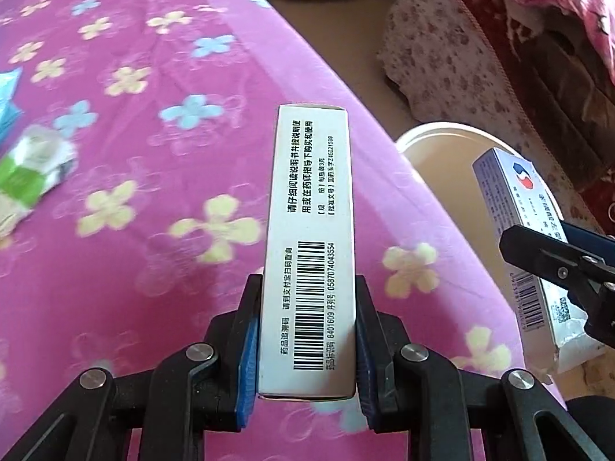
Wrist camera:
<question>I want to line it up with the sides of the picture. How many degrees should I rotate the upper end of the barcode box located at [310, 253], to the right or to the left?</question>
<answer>turn it left by 1 deg</answer>
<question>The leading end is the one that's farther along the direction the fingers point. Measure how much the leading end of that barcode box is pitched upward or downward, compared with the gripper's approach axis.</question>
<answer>up by 45 deg</answer>
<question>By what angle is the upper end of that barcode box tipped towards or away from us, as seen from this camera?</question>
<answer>away by 25 deg</answer>
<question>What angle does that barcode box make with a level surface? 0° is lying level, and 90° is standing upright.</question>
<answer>5 deg</answer>
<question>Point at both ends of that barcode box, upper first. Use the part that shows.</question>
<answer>[312, 104] and [307, 401]</answer>
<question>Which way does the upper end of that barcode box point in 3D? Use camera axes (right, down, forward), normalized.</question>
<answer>x=0.02, y=-0.91, z=0.42</answer>
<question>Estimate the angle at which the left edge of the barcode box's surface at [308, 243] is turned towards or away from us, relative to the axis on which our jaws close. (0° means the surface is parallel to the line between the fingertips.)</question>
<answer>towards by 2 deg</answer>
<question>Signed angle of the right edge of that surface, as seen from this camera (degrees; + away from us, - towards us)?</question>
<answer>4</answer>
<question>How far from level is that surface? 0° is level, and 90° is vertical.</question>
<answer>8 deg</answer>
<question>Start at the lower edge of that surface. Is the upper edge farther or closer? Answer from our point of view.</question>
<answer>farther</answer>
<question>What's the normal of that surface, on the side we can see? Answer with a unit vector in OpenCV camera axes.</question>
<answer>x=0.06, y=-0.42, z=-0.91</answer>
